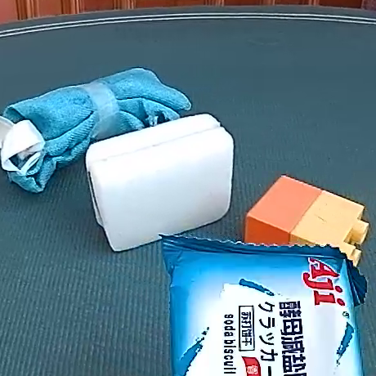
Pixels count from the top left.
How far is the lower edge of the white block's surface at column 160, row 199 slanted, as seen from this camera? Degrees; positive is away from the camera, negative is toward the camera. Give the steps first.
Normal (right, down, forward): x=0.38, y=0.54, z=-0.75
Result: 36
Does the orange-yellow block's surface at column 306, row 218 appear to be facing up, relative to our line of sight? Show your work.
Normal (right, down, forward): x=-0.03, y=-0.77, z=-0.63
Result: yes
